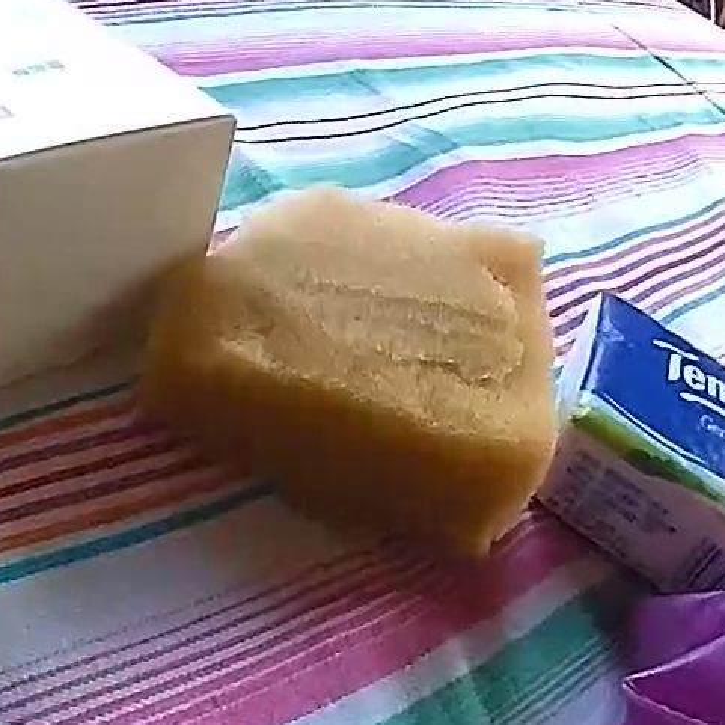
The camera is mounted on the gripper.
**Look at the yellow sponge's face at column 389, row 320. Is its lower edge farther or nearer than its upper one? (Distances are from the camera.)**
Nearer.

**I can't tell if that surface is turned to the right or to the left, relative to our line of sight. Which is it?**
Right.

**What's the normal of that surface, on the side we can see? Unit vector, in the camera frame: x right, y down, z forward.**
[0.18, -0.68, -0.71]

